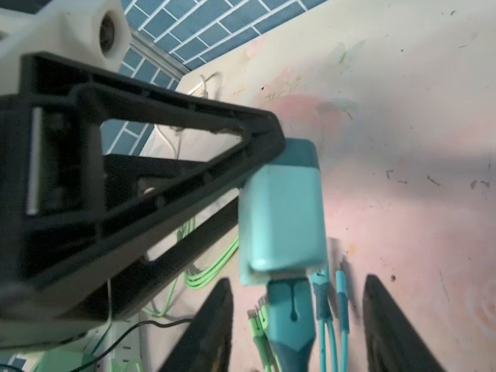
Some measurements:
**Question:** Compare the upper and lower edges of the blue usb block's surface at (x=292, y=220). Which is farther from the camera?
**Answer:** the upper edge

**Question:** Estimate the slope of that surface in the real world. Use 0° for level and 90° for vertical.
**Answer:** 55 degrees

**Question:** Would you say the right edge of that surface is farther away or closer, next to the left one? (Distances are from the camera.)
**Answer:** farther away

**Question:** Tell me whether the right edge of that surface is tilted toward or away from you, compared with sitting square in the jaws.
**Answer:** away

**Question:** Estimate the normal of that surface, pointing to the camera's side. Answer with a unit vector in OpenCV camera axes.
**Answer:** x=0.09, y=-0.30, z=-0.95

